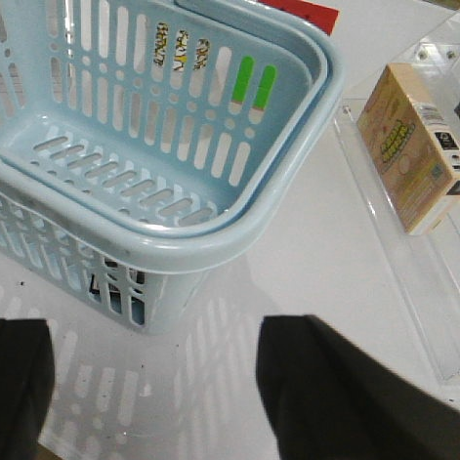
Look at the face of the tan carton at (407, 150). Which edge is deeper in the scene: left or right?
Left
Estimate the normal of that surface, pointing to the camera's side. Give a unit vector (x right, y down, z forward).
[-0.96, 0.02, -0.26]
